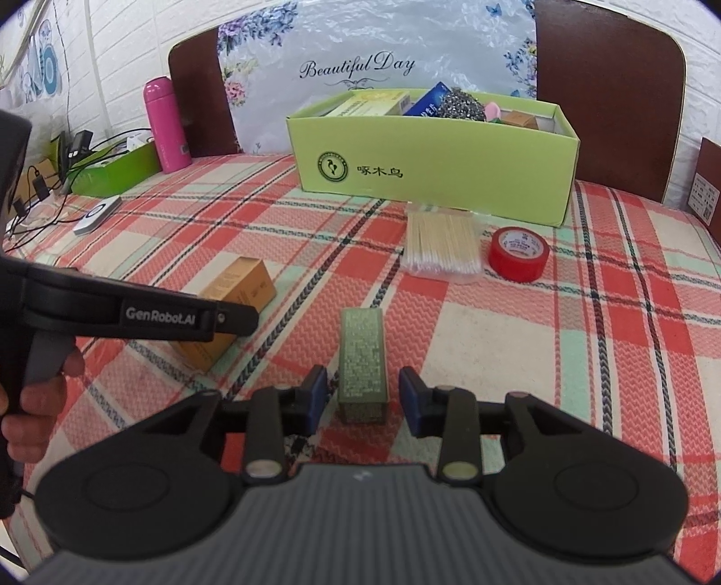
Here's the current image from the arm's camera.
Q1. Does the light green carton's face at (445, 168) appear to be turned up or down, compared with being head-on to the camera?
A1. Down

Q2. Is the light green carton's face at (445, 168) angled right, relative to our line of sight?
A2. Nope

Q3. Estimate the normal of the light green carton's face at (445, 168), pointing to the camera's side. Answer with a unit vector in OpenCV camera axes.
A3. x=-0.40, y=0.68, z=-0.62

